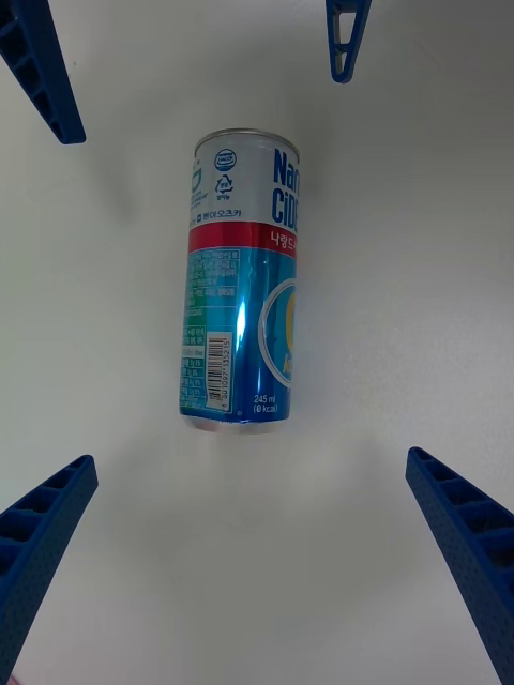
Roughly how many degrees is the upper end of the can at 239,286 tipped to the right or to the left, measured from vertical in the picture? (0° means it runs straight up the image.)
5 degrees right

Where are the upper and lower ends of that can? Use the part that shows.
252,129 and 228,430

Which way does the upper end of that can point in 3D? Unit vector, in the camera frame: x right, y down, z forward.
(0.08, -1.00, 0.04)

